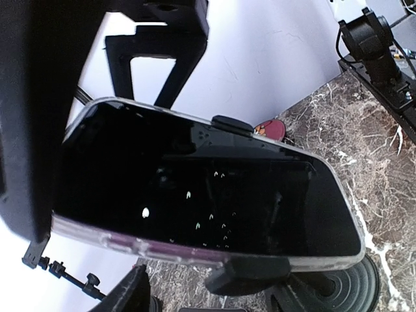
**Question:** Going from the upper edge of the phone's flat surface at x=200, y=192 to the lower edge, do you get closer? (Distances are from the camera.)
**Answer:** Yes

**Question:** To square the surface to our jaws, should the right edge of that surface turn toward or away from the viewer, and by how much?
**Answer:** Turn it toward the viewer by 17°

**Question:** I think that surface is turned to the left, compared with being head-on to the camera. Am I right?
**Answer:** No

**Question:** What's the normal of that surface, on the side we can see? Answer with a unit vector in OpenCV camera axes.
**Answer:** [0.28, -0.67, -0.69]

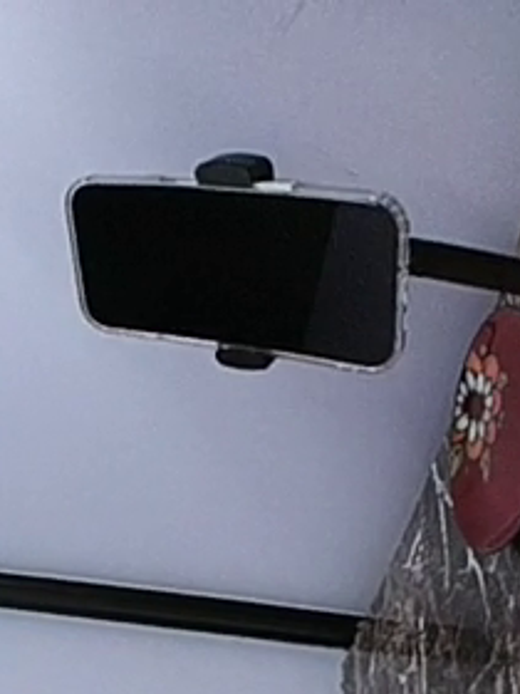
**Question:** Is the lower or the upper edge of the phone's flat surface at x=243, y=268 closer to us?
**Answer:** Upper

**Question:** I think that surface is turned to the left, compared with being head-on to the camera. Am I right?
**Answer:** Yes

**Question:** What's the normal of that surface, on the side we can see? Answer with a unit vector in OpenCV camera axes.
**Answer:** [-0.35, 0.39, -0.85]

